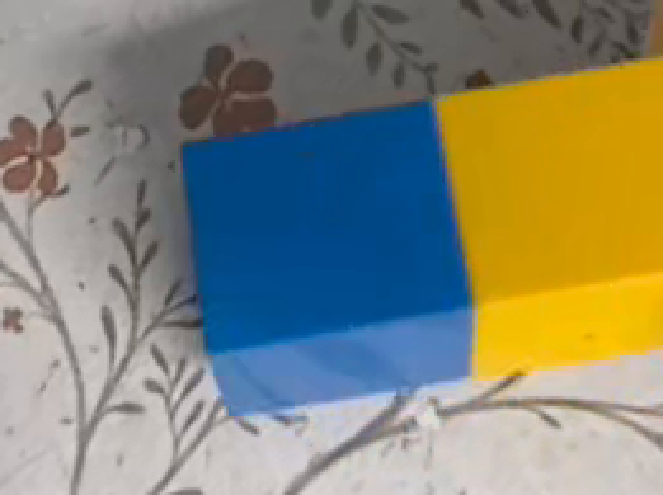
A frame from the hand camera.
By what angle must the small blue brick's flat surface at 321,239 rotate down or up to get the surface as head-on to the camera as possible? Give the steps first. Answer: Normal (right, down, forward): x=-0.01, y=-0.23, z=-0.97
Result: Turn it down by 13 degrees.
